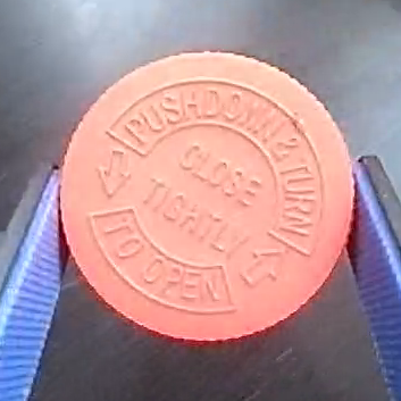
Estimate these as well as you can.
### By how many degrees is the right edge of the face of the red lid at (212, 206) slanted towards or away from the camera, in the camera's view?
0 degrees.

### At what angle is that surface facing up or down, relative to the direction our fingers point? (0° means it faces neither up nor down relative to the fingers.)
Up by 34 degrees.

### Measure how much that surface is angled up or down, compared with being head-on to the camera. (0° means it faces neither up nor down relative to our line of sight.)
Up by 3 degrees.

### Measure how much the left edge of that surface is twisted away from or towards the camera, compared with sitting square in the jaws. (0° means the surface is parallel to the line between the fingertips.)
0 degrees.

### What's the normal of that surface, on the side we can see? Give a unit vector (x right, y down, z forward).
[-0.01, -0.06, -1.00]

